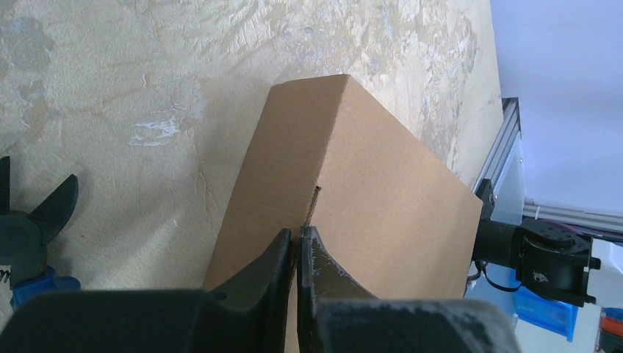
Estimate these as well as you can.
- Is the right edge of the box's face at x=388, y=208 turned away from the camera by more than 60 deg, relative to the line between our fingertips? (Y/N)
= N
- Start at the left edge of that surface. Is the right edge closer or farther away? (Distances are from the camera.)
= farther away
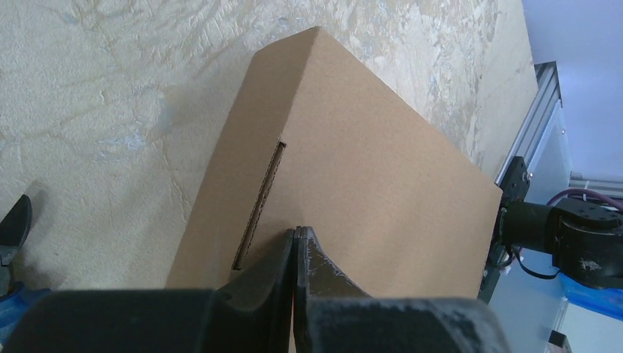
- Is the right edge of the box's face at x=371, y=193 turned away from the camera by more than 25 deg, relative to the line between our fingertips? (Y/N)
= Y
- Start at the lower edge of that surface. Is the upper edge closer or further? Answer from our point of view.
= closer
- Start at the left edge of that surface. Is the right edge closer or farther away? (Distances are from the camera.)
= farther away
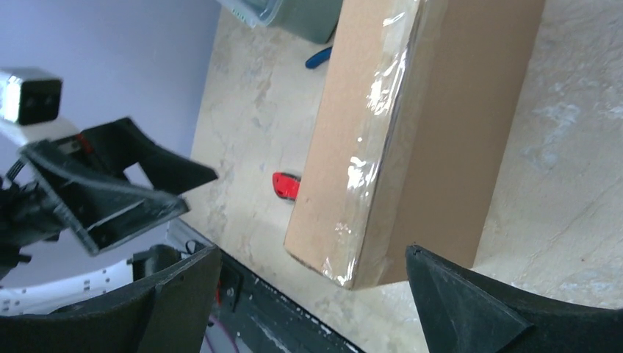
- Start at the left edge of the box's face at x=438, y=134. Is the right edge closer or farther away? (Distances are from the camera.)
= farther away
